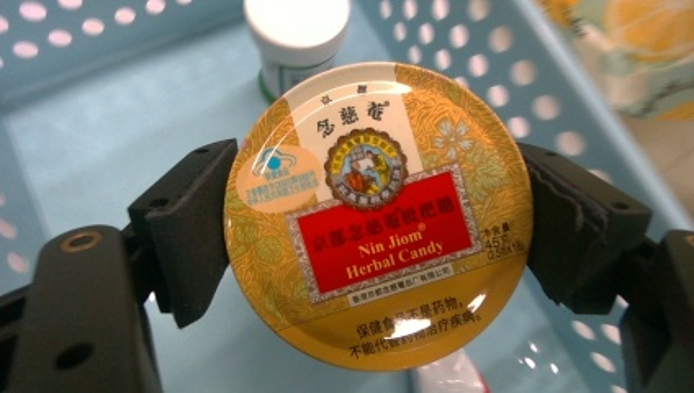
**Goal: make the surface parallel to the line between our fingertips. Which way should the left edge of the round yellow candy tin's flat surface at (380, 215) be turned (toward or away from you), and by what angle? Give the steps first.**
Normal (right, down, forward): x=0.05, y=0.02, z=-1.00
Line between the fingertips: x=1.00, y=0.00, z=0.00
Result: turn it 3 degrees away from me

